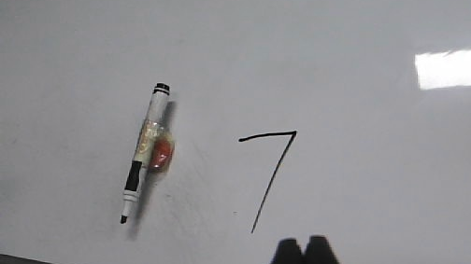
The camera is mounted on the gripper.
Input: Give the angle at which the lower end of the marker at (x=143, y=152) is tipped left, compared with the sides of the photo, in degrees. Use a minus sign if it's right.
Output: 16
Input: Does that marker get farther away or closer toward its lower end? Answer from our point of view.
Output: closer
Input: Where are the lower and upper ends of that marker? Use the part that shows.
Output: (x=122, y=223) and (x=164, y=83)
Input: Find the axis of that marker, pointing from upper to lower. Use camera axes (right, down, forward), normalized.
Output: [-0.23, 0.94, -0.24]
